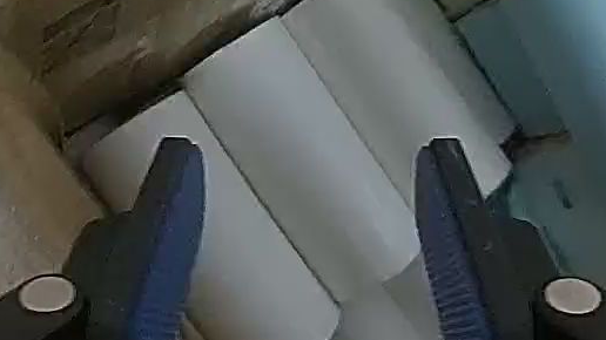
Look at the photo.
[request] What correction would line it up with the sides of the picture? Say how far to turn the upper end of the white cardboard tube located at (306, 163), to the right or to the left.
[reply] Turn it 33° to the right
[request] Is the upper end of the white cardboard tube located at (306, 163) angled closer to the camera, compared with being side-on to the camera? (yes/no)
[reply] Yes
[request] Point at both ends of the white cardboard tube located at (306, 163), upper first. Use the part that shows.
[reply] (230, 43) and (384, 281)
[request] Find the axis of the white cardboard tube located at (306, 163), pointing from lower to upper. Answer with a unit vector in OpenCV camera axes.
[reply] [-0.53, -0.84, -0.15]
